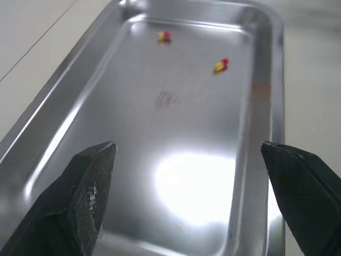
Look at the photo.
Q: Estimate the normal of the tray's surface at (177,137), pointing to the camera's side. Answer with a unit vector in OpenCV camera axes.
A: [-0.05, -0.52, -0.85]
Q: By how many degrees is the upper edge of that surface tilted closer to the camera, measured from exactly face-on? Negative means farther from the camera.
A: -29
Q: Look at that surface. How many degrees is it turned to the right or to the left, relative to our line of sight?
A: left by 2°
